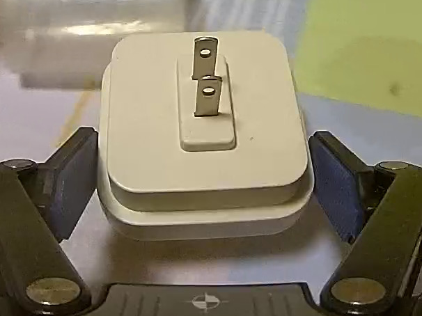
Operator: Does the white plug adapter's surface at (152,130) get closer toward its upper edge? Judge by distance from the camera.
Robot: no
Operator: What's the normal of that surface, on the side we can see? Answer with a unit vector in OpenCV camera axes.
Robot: (0.03, -0.46, -0.89)
